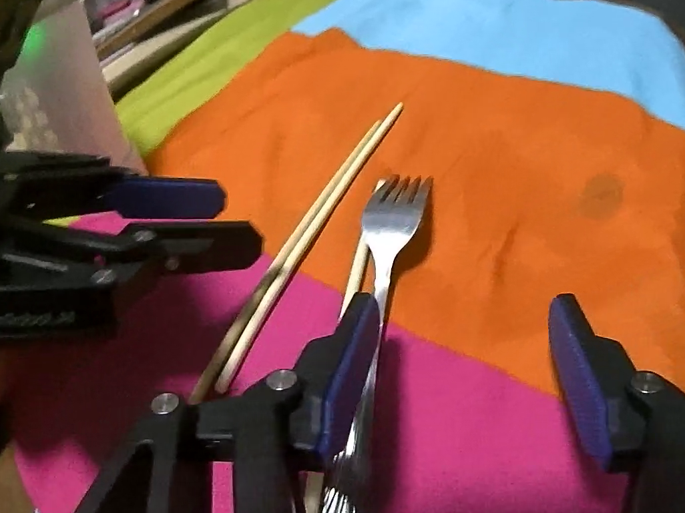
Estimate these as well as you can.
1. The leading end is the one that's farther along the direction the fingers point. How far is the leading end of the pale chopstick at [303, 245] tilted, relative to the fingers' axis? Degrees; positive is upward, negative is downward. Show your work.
Ends: upper [402, 103]; lower [217, 391]
Axis, lower to upper (right, down, forward): [0.43, -0.75, 0.50]
Fingers: [0.26, -0.39, 0.88]
Result: 28
